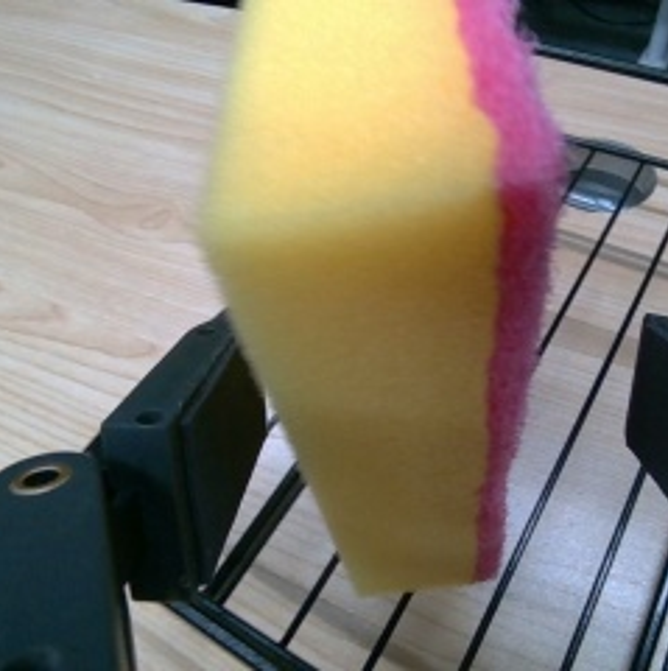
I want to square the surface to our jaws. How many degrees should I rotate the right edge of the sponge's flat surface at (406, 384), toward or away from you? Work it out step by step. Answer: Normal (right, down, forward): [0.00, 0.79, -0.62]
Line between the fingertips: [1.00, 0.01, -0.10]
Result: Turn it toward me by 3 degrees
